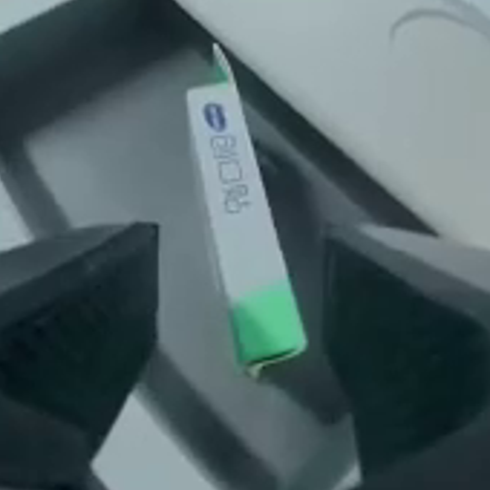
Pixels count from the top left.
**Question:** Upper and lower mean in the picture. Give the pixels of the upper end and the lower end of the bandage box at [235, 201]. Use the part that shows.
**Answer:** [198, 48] and [279, 367]

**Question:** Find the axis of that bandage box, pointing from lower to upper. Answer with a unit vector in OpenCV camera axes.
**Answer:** (-0.24, -0.94, 0.23)

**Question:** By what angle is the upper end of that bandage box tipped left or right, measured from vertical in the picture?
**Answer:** 14 degrees left

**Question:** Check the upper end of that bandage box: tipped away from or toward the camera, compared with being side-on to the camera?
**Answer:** away from the camera

